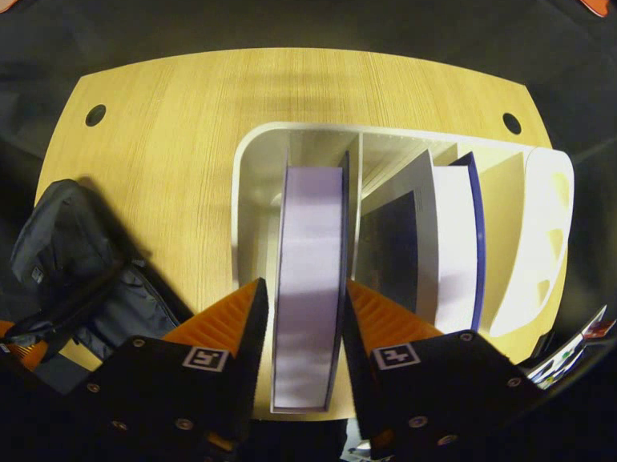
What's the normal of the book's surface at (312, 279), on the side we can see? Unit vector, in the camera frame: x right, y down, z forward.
[0.04, -0.10, -0.99]
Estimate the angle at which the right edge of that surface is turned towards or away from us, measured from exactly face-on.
3 deg away from us
